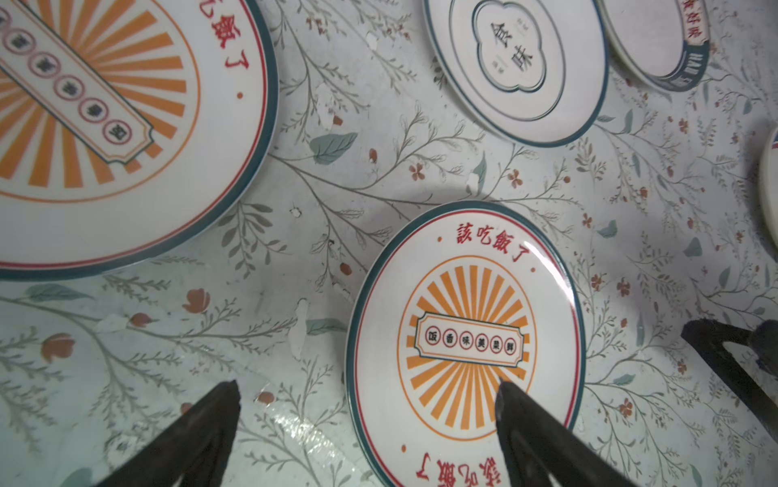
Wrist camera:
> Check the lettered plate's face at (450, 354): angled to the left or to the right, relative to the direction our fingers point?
Right.
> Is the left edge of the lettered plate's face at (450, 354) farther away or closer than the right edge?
Closer.
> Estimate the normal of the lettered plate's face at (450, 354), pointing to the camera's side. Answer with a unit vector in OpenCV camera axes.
[0.38, -0.10, -0.92]
